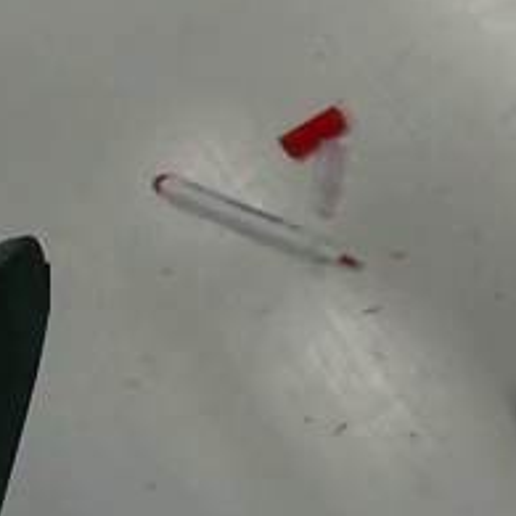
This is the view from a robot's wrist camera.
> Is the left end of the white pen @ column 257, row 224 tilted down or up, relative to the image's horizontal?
up
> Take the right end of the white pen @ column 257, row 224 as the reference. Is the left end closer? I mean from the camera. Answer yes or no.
no
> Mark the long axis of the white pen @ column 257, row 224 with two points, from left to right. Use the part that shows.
column 153, row 180 and column 360, row 267
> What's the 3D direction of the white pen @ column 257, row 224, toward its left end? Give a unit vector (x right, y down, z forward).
(-0.81, -0.36, 0.46)
